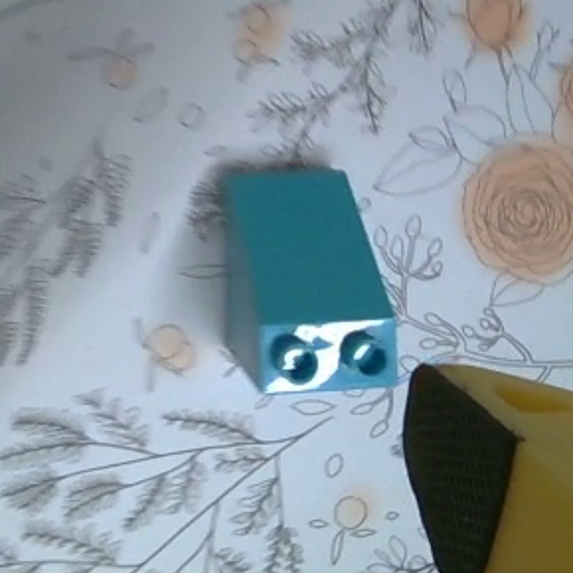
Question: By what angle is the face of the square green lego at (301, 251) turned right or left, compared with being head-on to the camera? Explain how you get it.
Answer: Normal (right, down, forward): x=0.10, y=-0.61, z=-0.79
Result: Right by 9°

